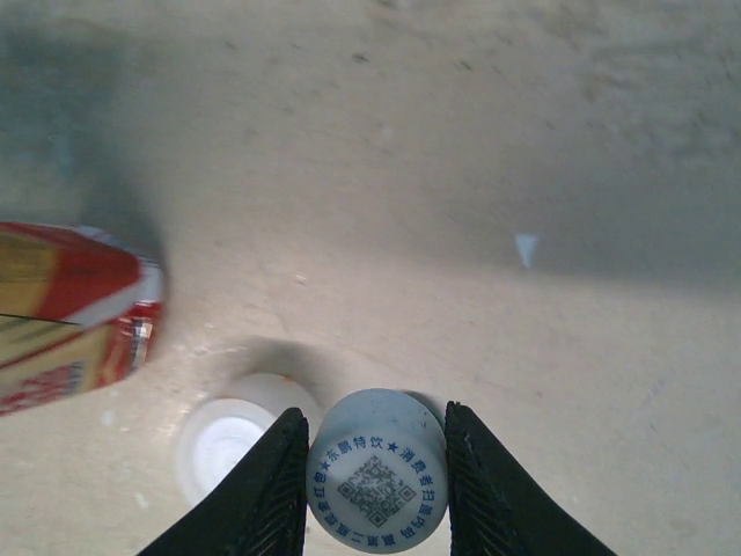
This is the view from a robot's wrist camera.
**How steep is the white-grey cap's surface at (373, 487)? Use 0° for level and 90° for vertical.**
5 degrees

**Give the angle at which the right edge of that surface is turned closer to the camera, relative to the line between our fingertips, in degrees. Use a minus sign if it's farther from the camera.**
5

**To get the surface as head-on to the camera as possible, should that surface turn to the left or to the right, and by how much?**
Turn it to the right by 6 degrees

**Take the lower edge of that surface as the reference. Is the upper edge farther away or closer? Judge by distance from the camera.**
Closer

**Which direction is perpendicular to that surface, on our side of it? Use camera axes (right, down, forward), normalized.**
x=-0.10, y=0.09, z=-0.99

